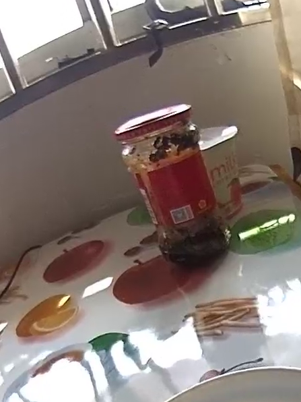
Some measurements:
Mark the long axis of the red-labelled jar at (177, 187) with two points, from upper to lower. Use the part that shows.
(153, 111) and (201, 264)

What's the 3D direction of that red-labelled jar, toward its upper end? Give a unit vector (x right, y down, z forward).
(-0.32, -0.90, -0.28)

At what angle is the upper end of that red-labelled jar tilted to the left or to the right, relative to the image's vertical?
To the left by 17°.

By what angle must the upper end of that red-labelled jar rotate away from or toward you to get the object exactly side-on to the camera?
Turn it away from me by 16°.

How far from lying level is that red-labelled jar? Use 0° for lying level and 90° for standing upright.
88°.

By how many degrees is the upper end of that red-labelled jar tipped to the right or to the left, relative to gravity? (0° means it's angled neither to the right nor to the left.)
To the right by 2°.

